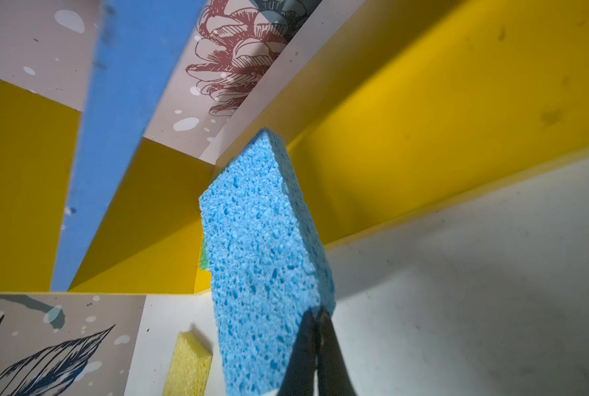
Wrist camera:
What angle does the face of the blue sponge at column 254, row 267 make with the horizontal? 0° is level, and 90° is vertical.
11 degrees

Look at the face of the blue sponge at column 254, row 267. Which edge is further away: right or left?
the left edge

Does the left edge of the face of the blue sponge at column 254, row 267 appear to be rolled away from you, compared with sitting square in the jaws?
yes

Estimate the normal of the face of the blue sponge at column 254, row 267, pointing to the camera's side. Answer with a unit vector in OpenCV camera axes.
[-0.64, -0.20, -0.74]

